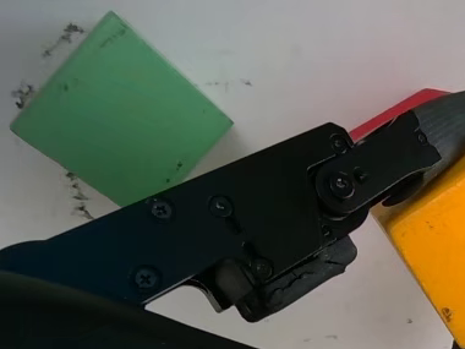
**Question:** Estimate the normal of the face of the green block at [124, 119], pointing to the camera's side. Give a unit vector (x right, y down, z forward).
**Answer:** x=0.11, y=0.18, z=-0.98

